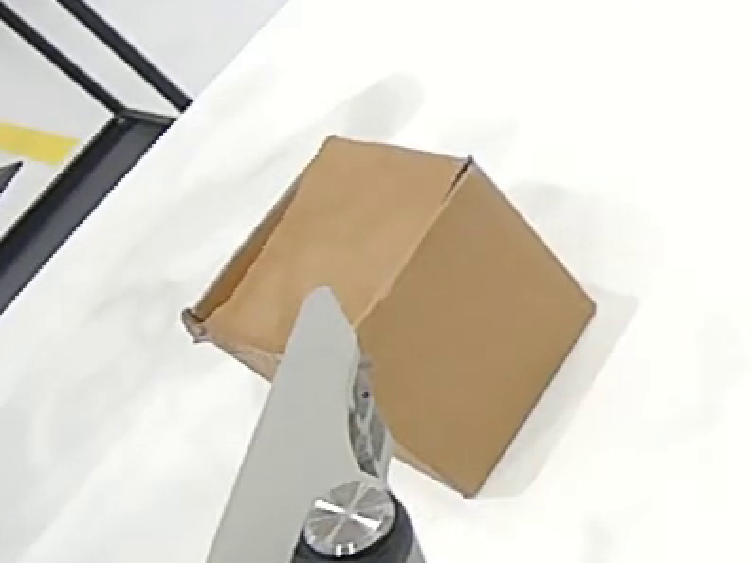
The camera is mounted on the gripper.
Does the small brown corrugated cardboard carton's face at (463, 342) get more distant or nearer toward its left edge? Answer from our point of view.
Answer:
Nearer.
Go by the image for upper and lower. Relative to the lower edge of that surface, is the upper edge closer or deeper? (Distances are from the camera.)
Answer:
Closer.
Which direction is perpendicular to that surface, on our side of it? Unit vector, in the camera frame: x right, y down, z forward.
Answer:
x=0.53, y=0.22, z=-0.82
